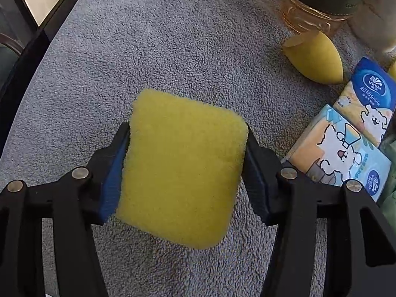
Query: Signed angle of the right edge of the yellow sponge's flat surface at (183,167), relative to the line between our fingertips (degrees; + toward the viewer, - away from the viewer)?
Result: 3
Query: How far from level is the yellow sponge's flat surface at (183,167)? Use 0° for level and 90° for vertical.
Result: 8°
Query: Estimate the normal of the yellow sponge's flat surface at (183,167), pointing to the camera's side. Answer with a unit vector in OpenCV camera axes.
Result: x=0.02, y=-0.18, z=-0.98
